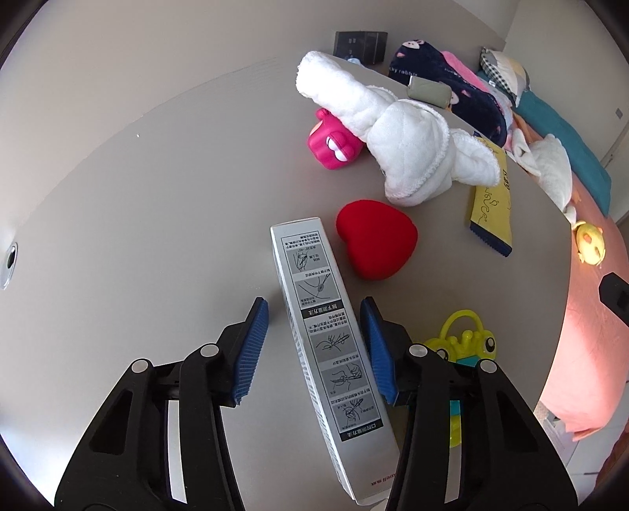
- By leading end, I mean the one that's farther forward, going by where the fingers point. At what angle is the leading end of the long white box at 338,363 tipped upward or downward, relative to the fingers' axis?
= 46 degrees up
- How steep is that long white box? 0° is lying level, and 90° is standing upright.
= 2 degrees
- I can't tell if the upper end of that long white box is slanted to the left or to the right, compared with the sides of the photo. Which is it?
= left
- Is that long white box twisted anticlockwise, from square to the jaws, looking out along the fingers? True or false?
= true
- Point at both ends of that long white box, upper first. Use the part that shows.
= 292,219 and 386,500
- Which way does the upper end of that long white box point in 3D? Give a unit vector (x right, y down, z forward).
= [-0.29, -0.85, 0.43]
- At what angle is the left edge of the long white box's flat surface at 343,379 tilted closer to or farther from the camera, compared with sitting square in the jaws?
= 7 degrees closer
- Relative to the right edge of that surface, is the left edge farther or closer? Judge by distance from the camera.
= closer
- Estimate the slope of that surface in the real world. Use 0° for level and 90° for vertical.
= 5 degrees
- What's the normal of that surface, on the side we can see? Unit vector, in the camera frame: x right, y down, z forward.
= [0.13, -0.48, -0.87]
